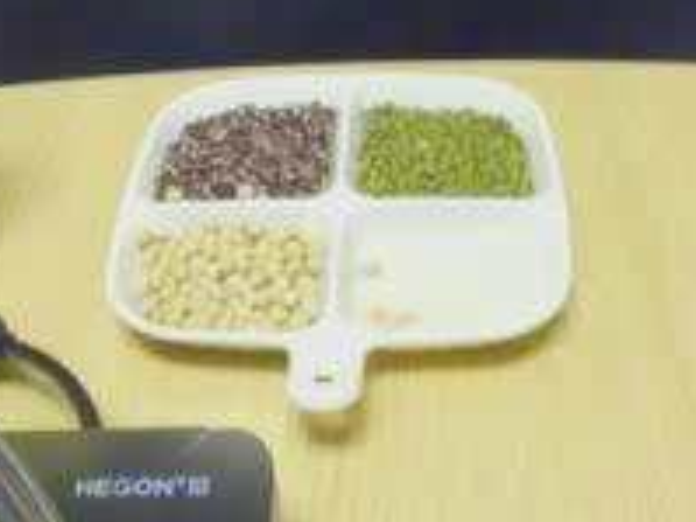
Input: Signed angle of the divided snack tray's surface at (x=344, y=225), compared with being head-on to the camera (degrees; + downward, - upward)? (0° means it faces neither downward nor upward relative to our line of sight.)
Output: -49
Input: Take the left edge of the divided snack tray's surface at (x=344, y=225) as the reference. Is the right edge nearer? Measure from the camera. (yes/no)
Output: Yes
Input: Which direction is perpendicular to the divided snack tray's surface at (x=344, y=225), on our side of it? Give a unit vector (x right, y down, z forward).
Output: x=-0.10, y=-0.73, z=-0.67
